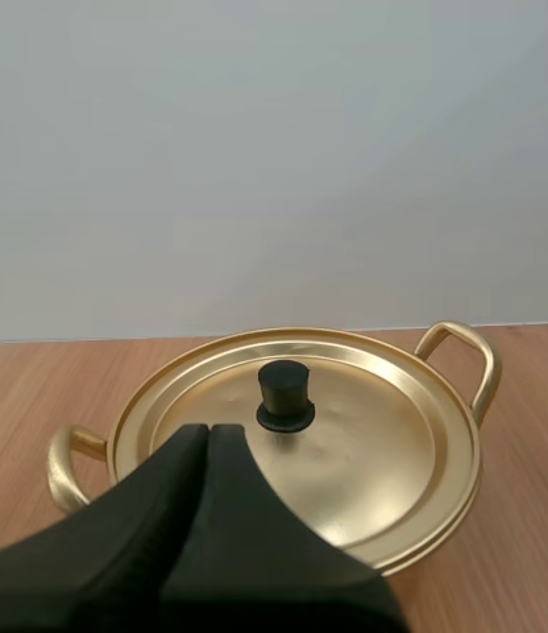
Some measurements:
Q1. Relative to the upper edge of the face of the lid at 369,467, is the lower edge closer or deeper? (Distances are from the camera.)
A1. closer

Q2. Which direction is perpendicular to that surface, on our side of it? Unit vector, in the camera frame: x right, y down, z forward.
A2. (-0.01, -0.90, -0.43)

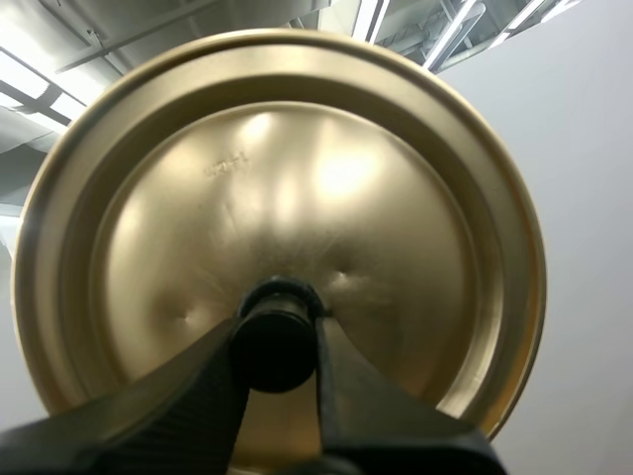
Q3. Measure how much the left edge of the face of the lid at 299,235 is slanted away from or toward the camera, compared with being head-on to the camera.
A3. 2 degrees away

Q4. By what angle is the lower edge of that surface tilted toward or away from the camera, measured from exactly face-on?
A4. 2 degrees away

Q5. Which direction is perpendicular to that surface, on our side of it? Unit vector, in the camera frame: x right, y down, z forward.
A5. (0.01, 0.04, -1.00)

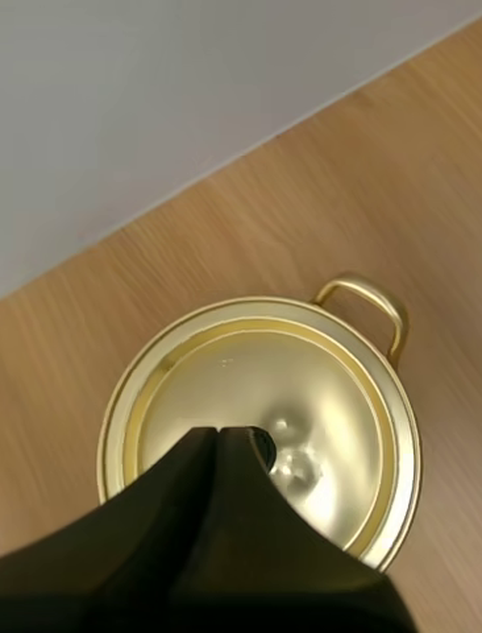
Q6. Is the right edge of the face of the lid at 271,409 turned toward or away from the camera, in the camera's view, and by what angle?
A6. 6 degrees toward

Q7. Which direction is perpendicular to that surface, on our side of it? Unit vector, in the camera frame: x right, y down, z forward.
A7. (-0.16, -0.24, -0.96)

